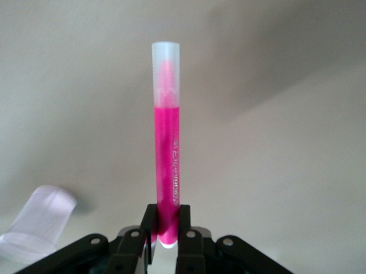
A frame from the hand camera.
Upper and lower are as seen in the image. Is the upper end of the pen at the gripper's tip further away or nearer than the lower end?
nearer
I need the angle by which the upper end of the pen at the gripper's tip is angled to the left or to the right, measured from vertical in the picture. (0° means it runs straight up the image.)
left by 1°
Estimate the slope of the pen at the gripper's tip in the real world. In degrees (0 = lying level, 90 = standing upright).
26°
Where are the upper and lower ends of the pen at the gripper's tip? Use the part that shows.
x=166, y=41 and x=168, y=248
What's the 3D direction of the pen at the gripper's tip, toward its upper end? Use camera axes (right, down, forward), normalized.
(0.00, -0.97, -0.24)
